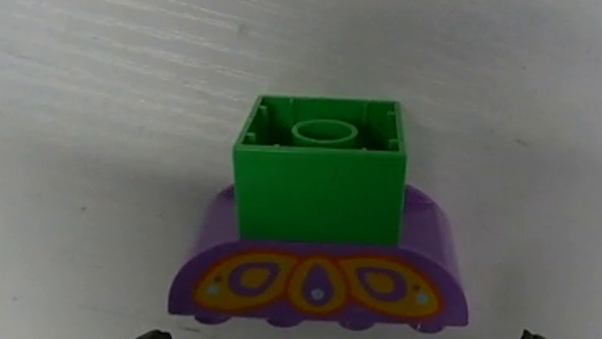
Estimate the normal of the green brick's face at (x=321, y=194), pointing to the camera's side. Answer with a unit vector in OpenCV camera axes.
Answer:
(-0.10, 0.37, -0.92)
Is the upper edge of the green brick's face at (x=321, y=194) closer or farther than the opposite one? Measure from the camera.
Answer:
Closer.
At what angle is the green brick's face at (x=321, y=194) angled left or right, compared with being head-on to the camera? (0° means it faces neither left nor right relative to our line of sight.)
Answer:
Left by 4°.
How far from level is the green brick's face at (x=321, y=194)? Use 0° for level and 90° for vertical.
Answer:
0°.
